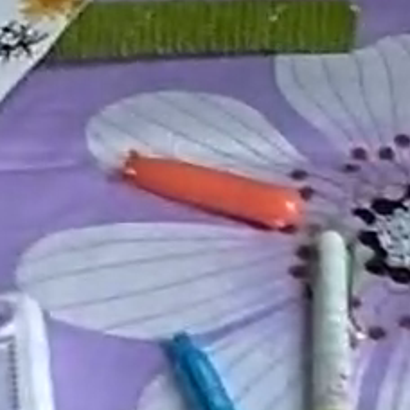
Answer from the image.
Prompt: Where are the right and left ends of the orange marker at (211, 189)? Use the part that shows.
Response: (302, 215) and (119, 165)

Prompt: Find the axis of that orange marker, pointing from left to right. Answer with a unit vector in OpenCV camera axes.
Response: x=0.86, y=0.24, z=-0.44

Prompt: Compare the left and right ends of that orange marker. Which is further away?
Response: the left end

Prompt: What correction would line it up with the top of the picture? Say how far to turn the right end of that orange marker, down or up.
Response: turn it 15° up

